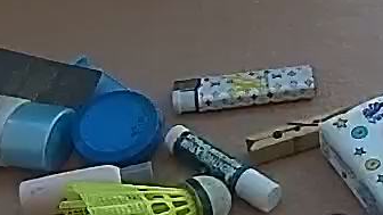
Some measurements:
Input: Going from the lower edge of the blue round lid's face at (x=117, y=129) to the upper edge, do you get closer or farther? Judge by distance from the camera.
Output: farther
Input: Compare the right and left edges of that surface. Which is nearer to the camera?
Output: right
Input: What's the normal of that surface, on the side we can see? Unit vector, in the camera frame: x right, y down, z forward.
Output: x=-0.13, y=-0.64, z=-0.76
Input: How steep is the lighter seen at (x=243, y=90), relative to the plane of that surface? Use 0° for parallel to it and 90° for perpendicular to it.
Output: 2 degrees
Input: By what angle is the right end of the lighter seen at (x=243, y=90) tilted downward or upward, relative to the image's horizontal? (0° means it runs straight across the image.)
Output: 7 degrees up
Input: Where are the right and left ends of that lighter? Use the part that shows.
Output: (x=315, y=81) and (x=170, y=99)
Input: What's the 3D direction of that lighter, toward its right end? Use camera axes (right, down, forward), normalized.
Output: x=0.99, y=-0.12, z=-0.11
